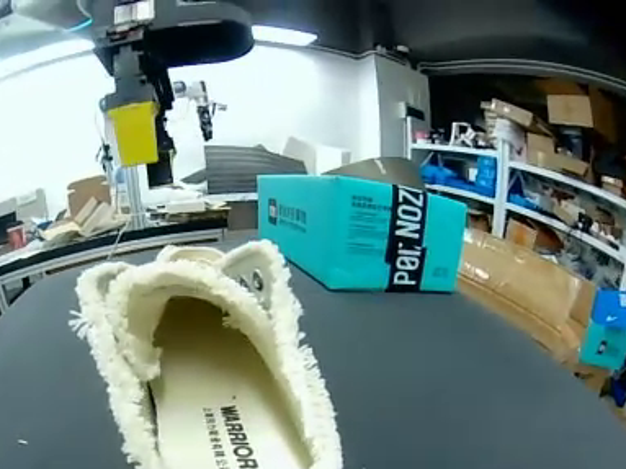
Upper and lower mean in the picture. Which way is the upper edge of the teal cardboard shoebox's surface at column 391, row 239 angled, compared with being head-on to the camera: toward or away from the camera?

Toward

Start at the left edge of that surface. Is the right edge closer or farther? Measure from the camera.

Farther

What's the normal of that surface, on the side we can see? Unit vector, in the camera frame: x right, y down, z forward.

[0.39, 0.18, -0.90]

